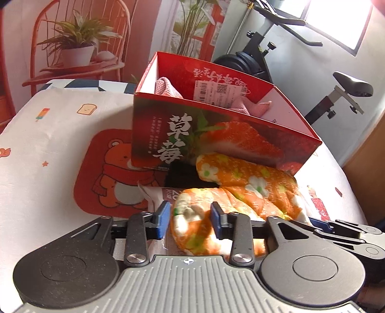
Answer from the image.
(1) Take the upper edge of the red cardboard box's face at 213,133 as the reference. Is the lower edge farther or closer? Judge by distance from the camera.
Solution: farther
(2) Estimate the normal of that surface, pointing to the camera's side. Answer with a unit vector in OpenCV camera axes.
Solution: [0.05, 0.71, -0.71]
